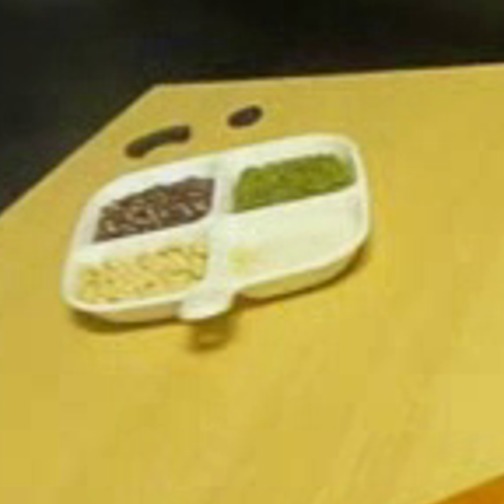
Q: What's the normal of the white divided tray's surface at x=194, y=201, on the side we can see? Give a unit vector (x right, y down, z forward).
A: [-0.21, -0.86, -0.48]
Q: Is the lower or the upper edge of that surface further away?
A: Upper
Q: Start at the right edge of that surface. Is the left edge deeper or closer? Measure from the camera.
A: Deeper
